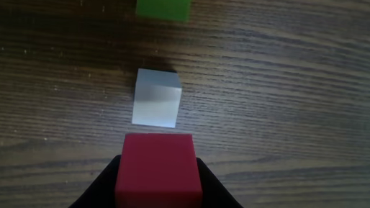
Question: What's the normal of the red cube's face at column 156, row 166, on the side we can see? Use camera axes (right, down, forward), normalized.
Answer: (0.11, -0.79, -0.60)

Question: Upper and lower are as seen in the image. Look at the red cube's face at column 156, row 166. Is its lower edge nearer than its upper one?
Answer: yes

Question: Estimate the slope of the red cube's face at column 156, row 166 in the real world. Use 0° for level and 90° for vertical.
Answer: 78°

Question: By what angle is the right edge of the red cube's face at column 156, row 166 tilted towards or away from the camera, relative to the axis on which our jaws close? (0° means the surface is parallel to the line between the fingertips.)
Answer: 1° away from the camera

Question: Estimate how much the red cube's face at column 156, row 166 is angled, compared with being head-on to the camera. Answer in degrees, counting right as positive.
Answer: 3

